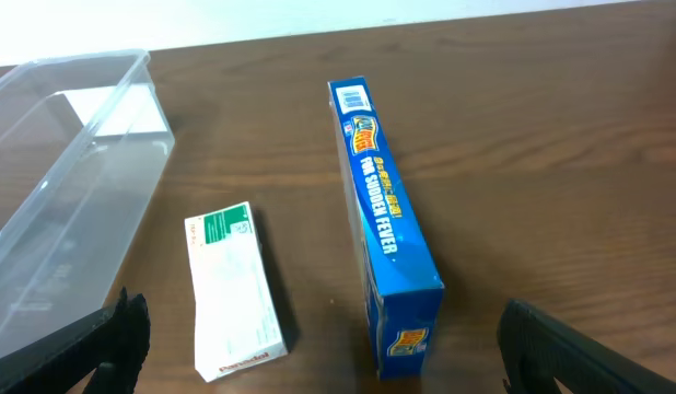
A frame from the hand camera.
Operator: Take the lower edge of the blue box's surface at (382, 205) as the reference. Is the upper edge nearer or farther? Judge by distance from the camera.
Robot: Farther.
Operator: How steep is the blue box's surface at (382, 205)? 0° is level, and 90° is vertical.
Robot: 2°.
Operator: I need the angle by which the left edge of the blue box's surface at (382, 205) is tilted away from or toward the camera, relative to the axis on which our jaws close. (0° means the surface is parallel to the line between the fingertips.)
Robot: 6° away from the camera.
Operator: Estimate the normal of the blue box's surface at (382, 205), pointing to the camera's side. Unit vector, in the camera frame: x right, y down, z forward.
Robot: x=-0.08, y=-0.71, z=-0.70
